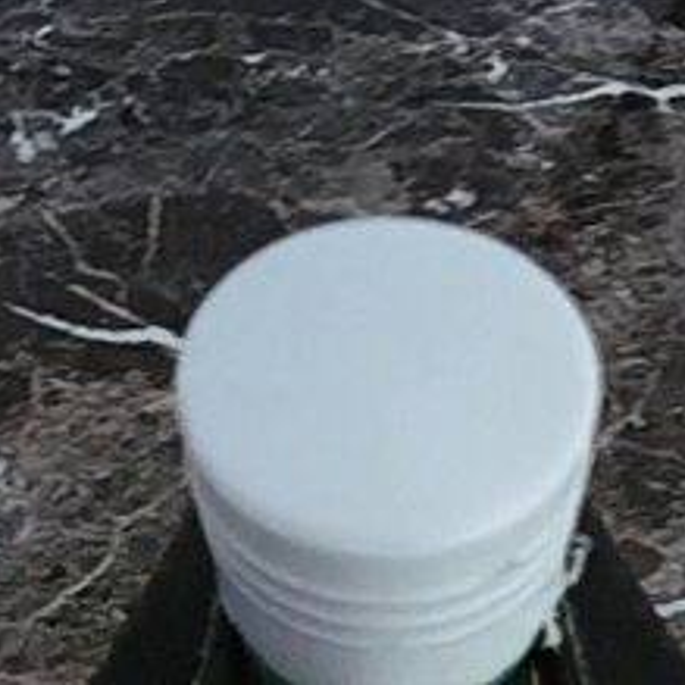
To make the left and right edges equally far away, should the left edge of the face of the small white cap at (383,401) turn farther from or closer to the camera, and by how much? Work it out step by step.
Normal (right, down, forward): (-0.03, -0.55, -0.83)
Result: 0°
